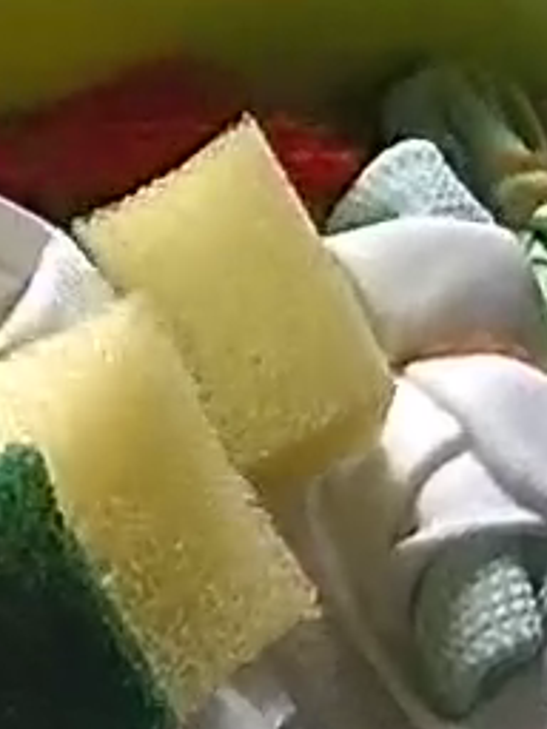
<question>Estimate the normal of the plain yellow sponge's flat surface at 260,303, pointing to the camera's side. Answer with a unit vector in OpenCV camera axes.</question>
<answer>(0.11, -0.20, -0.97)</answer>
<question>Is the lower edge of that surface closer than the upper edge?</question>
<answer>yes</answer>
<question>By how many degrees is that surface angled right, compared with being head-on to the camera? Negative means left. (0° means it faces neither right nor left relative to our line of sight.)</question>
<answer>6</answer>
